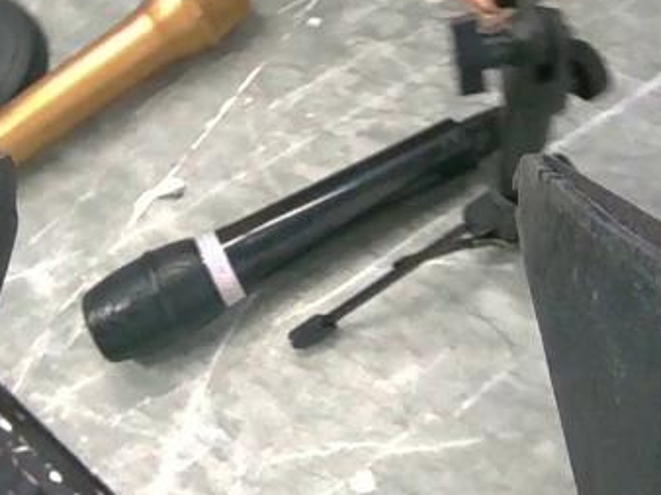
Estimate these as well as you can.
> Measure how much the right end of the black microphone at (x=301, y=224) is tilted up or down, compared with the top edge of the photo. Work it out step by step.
Ends: right (x=504, y=119); left (x=90, y=333)
Result: up by 27 deg
